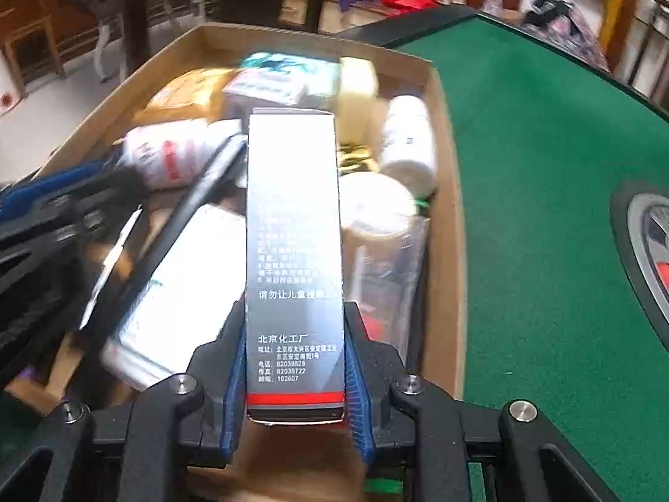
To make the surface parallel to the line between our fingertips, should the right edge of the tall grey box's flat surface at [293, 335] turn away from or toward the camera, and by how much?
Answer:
Turn it 2 degrees toward the camera.
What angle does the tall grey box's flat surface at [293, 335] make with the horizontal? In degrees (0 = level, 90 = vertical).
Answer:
23 degrees.
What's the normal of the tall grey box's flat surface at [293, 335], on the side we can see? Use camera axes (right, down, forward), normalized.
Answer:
[0.16, -0.25, -0.96]
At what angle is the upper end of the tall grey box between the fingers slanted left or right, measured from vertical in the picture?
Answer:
1 degree left.
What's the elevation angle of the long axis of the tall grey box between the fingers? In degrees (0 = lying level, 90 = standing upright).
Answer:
26 degrees.
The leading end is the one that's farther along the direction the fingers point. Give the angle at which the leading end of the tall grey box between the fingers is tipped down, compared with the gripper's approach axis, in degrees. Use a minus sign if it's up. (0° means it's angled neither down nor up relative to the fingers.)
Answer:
-59
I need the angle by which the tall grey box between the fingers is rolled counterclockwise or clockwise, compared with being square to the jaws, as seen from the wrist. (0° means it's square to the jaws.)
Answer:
1 degree counterclockwise.
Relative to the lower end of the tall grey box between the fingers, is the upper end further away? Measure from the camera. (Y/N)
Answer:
Y
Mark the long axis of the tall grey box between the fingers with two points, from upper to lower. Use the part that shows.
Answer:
[289, 107] and [295, 426]
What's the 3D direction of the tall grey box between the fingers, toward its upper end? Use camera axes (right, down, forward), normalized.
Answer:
[-0.05, -0.98, 0.19]
